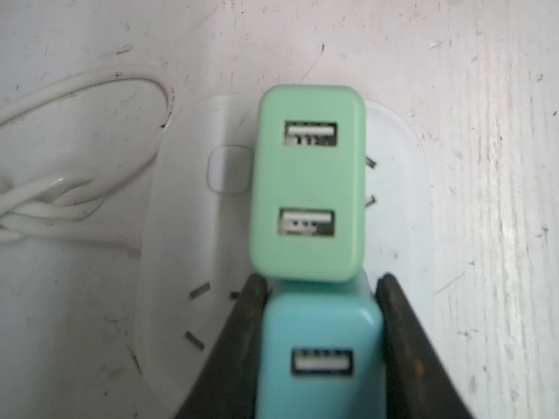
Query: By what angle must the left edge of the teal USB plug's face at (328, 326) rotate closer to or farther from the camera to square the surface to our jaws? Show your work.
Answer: Normal (right, down, forward): (-0.08, 0.12, -0.99)
Line between the fingertips: (1.00, 0.01, -0.09)
Result: turn it farther from the camera by 1°
